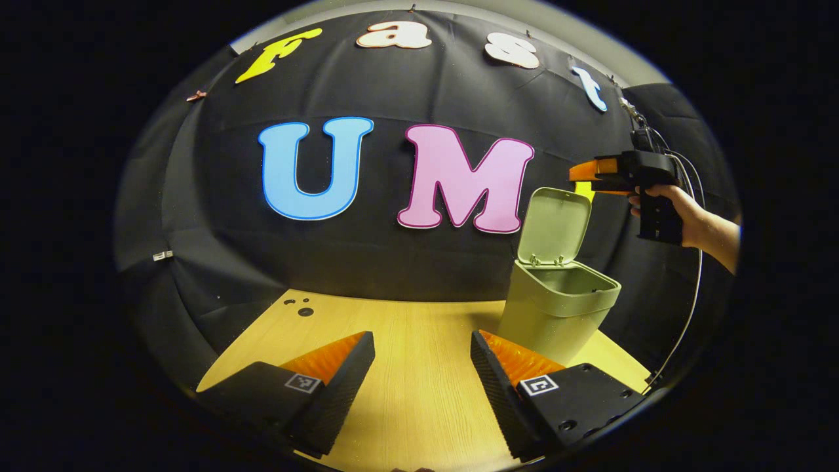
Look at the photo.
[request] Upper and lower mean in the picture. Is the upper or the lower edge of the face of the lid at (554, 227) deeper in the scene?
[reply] lower
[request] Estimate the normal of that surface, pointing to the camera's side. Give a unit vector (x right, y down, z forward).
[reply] (0.01, 0.34, -0.94)
